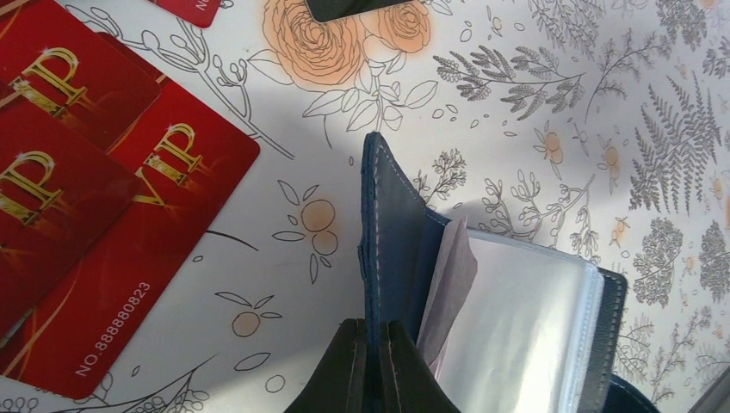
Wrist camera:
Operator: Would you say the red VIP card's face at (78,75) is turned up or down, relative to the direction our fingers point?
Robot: Up
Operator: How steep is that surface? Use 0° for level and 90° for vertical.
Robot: 2°
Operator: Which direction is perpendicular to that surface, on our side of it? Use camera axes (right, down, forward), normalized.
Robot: x=0.51, y=-0.03, z=-0.86
